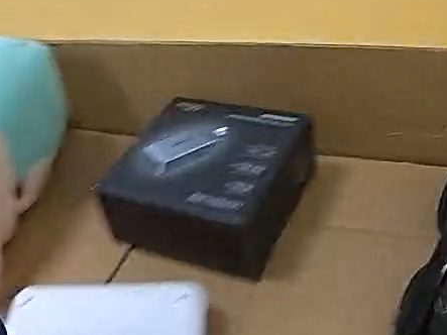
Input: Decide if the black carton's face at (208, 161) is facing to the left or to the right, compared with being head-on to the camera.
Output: To the left.
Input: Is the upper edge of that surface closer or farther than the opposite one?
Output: Farther.
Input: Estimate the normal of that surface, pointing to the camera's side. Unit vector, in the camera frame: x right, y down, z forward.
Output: (-0.17, -0.74, -0.65)
